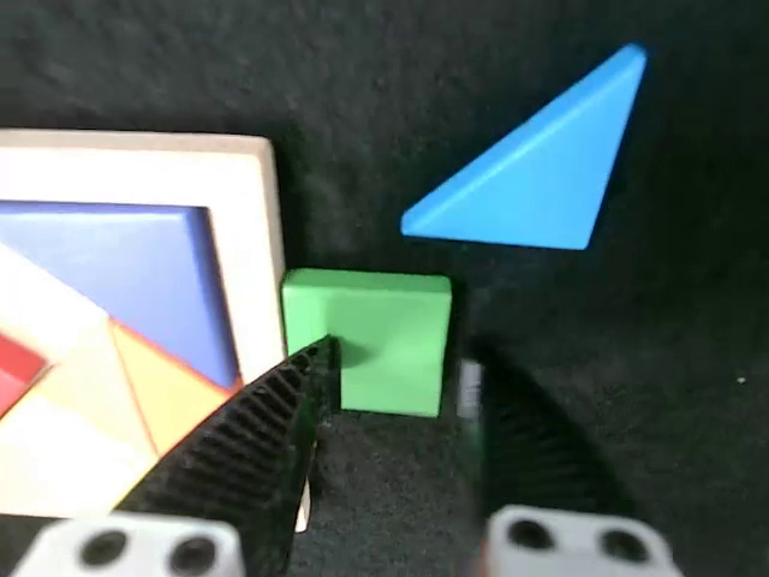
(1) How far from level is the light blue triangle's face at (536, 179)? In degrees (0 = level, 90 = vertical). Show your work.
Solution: Normal (right, down, forward): x=-0.09, y=0.58, z=-0.81
Up: x=-0.06, y=0.61, z=-0.79
Result: 3°
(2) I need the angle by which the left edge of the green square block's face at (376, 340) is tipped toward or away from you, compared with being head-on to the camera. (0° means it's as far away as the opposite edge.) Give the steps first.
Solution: Normal (right, down, forward): x=-0.06, y=0.61, z=-0.79
Result: 6° away from me
